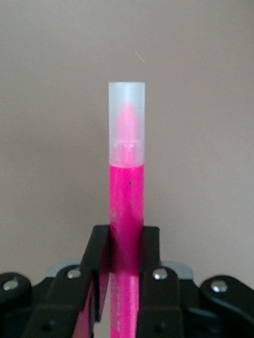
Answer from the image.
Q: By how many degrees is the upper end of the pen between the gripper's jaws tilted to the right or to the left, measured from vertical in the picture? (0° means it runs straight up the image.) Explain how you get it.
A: Ends: upper (x=127, y=82); lower (x=126, y=337)
Result: 0°.
